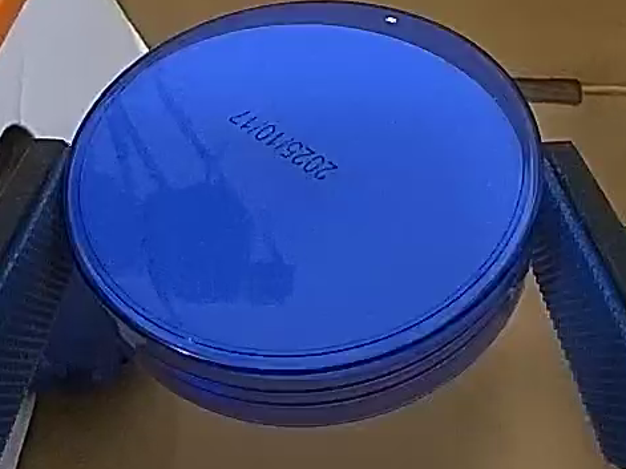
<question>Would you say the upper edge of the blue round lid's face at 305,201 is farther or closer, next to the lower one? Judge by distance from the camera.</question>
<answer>farther</answer>
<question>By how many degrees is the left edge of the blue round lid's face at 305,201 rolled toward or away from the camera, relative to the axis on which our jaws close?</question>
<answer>away by 5 degrees</answer>
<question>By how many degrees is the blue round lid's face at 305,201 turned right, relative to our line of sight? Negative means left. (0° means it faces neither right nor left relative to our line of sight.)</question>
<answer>-5</answer>
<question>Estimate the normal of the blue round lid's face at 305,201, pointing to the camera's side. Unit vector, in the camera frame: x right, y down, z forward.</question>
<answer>[-0.06, -0.53, -0.85]</answer>
